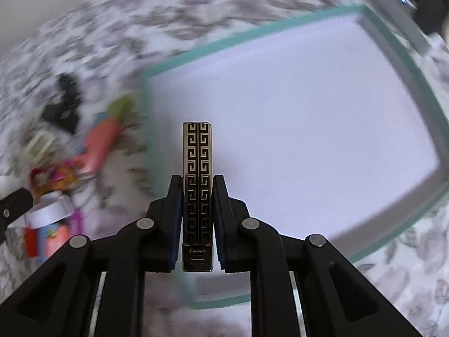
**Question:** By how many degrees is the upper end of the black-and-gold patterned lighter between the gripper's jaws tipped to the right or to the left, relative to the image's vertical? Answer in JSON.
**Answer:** {"direction": "none", "degrees": 0}

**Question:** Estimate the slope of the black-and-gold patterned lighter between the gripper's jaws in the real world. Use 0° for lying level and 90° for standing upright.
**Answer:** 4°

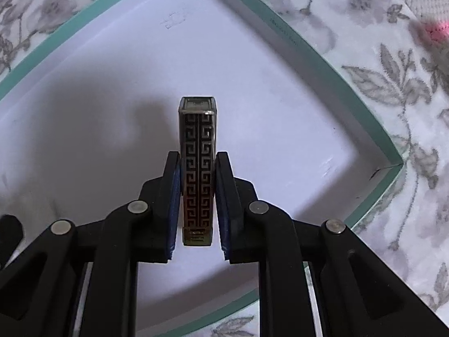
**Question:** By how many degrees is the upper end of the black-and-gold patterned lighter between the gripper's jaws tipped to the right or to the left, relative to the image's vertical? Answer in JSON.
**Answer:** {"direction": "none", "degrees": 0}

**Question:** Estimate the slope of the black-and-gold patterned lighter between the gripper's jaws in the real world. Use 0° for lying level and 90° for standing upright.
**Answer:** 30°

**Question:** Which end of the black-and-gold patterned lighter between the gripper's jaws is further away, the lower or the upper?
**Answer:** lower

